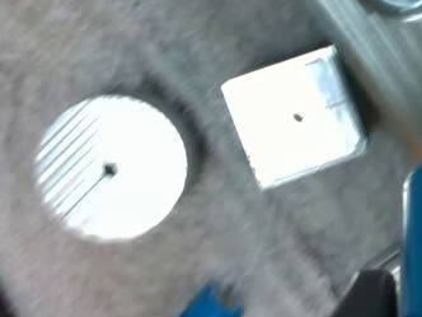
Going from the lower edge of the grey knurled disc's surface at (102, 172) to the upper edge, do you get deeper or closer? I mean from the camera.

Closer.

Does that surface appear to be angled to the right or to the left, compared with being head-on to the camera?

Left.

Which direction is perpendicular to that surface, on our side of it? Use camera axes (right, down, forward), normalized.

[-0.18, 0.17, -0.97]

